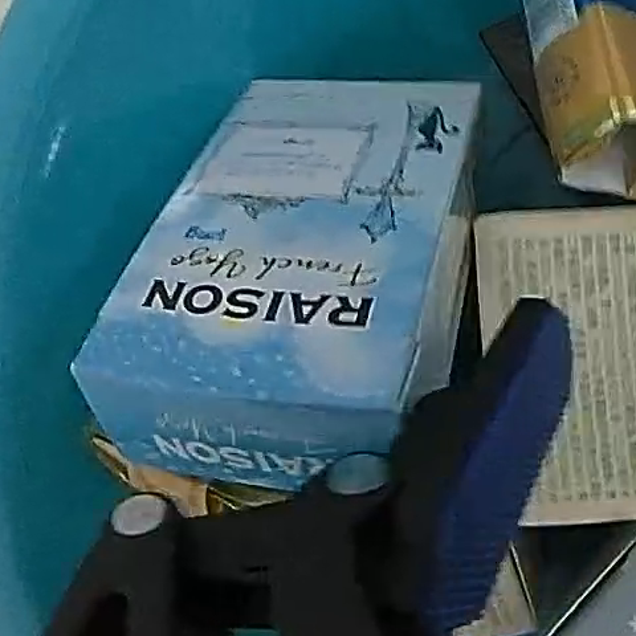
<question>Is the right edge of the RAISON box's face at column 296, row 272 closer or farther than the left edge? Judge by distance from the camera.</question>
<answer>Closer.</answer>
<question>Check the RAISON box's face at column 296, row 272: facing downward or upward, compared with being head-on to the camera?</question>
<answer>Upward.</answer>
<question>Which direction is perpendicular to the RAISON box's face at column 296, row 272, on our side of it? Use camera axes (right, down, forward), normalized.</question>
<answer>[-0.18, -0.72, -0.67]</answer>
